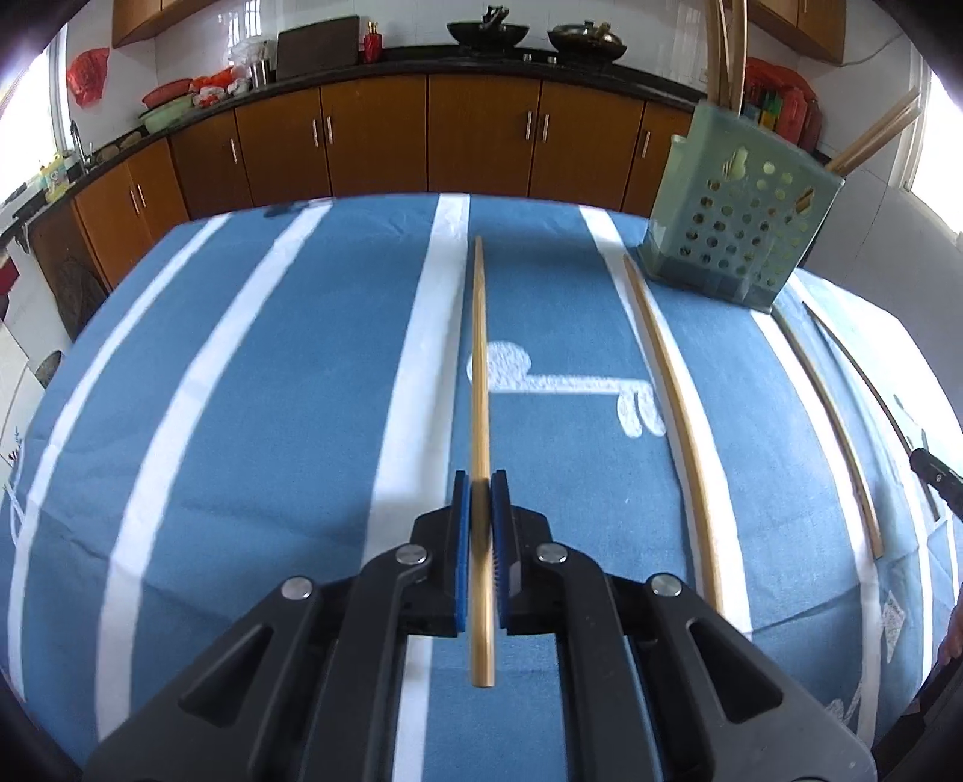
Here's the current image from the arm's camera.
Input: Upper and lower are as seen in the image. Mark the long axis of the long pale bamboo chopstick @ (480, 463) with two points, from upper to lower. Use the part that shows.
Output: (477, 236) and (484, 687)
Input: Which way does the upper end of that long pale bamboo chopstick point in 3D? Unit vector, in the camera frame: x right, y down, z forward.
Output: [-0.01, -0.75, 0.67]
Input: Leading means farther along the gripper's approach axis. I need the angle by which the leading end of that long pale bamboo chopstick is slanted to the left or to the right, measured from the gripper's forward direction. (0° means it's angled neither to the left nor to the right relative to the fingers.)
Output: 1 deg to the left
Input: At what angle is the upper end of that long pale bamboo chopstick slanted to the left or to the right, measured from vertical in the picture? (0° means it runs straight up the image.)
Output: 1 deg to the left
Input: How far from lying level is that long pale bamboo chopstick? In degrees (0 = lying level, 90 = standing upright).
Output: 3 deg
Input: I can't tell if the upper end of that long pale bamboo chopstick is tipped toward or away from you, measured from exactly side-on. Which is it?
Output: Away from me
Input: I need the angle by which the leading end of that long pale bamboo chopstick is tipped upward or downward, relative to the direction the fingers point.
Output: 33 deg upward
